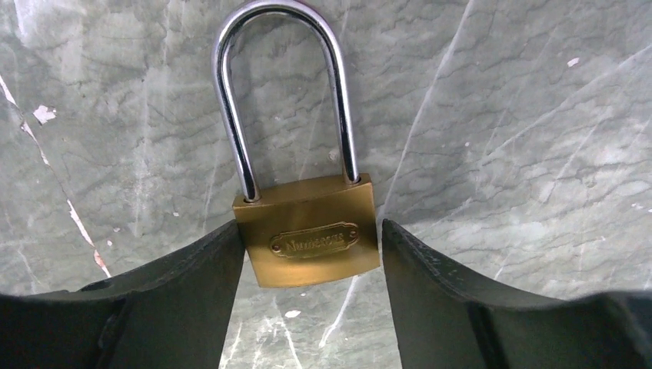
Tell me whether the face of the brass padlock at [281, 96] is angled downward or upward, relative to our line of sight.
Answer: down
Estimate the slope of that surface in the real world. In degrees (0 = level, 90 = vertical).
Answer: 0 degrees
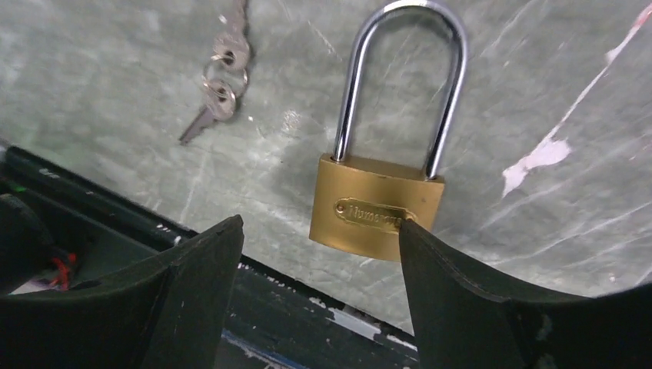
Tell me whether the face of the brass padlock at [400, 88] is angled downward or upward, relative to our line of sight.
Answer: down
